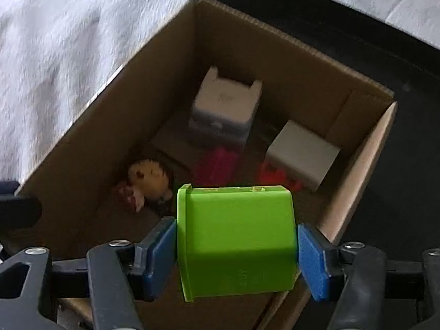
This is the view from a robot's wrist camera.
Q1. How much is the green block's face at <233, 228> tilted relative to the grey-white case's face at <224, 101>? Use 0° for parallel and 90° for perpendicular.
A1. 4°

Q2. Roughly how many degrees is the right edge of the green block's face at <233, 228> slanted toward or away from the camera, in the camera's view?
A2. 4° away

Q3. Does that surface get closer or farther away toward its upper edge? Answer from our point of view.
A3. Farther away

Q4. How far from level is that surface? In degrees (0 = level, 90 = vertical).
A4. 5°

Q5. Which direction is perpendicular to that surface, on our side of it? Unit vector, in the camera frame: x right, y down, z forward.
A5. [0.03, -0.49, -0.87]

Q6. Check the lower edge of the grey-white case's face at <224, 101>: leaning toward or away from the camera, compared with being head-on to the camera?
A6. Toward

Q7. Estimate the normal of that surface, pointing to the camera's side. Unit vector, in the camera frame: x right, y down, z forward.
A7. [0.08, -0.45, -0.89]

